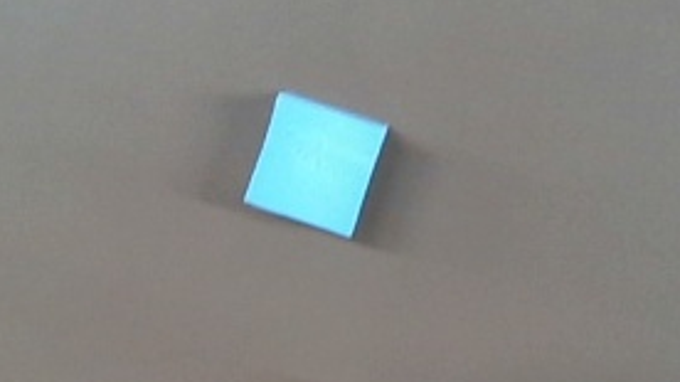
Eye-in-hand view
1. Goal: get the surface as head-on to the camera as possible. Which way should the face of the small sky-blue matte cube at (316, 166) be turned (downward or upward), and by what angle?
Turn it 1° up.
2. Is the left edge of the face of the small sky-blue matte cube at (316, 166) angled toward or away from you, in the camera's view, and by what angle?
5° away.
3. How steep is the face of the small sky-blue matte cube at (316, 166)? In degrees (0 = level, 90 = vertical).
5°.
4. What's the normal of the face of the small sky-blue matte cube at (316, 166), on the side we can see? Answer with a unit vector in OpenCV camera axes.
x=-0.07, y=0.05, z=-1.00
